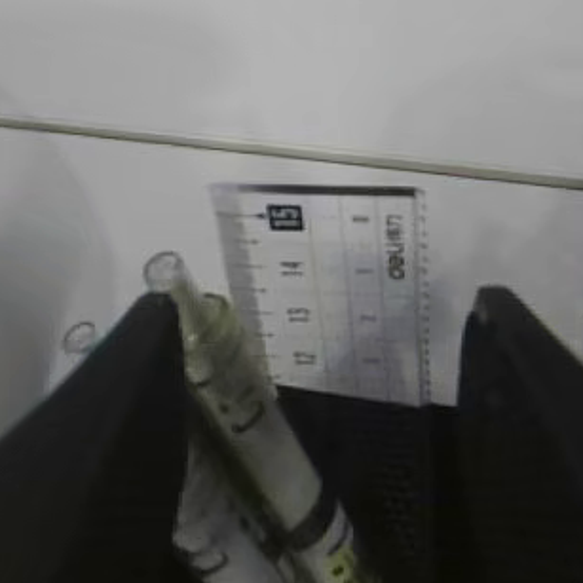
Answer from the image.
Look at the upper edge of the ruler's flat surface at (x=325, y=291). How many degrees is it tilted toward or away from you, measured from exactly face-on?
51 degrees toward

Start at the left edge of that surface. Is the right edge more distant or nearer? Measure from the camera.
Nearer

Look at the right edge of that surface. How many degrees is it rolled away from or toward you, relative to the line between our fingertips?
8 degrees toward

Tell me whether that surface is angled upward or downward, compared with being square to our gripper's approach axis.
Down

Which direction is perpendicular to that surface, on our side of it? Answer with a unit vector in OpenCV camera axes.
[-0.14, 0.77, -0.62]

